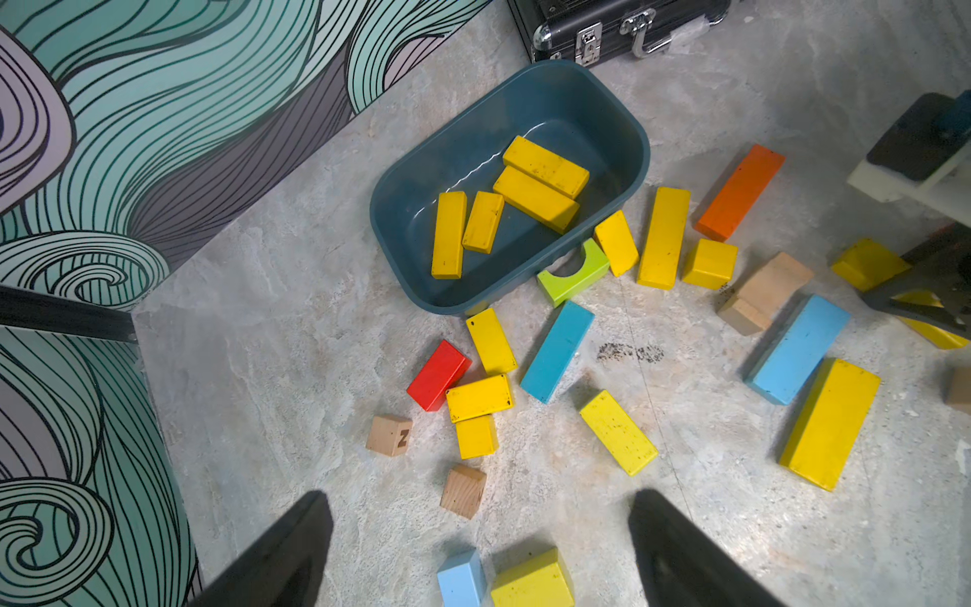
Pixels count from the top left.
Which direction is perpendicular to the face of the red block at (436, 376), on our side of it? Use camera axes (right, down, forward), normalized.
(-0.19, -0.22, -0.96)
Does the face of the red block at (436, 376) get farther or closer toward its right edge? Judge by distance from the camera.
Closer
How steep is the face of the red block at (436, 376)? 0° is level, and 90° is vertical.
2°
